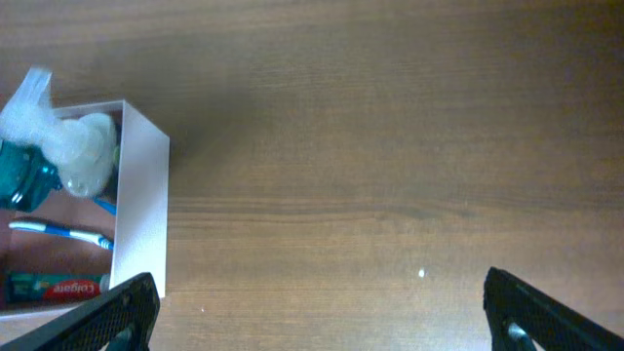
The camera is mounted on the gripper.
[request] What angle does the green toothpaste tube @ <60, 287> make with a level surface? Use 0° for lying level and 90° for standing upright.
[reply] 6 degrees
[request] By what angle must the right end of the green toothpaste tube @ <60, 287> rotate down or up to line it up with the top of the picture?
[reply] Turn it down by 2 degrees
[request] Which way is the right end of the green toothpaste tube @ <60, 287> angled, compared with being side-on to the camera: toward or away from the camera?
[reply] Toward
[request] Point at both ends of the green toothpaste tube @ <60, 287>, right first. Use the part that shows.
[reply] <108, 286> and <4, 289>
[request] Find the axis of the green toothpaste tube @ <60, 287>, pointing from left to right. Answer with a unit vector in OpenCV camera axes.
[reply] (0.99, -0.08, -0.15)
